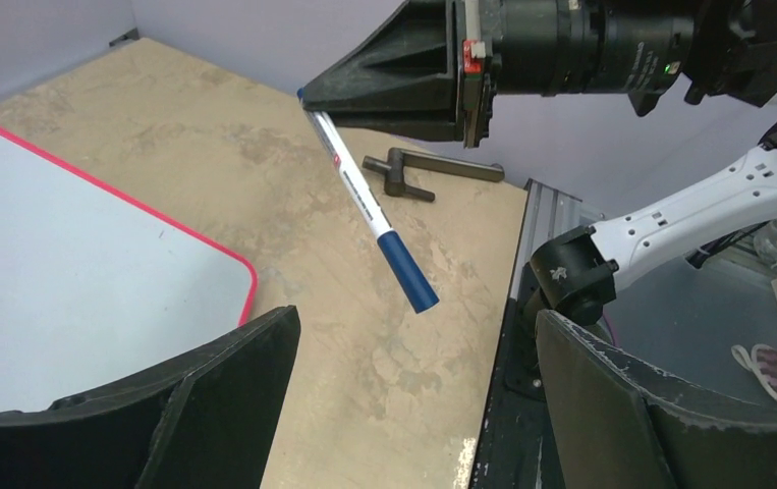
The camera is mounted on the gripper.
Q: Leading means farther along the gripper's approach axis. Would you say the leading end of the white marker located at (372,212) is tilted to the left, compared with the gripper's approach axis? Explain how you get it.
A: Ends: upper (313,107); lower (427,309)
Axis, lower to upper (right, down, forward): [-0.46, -0.82, 0.35]
Fingers: [0.07, -0.74, 0.67]
Result: Yes.
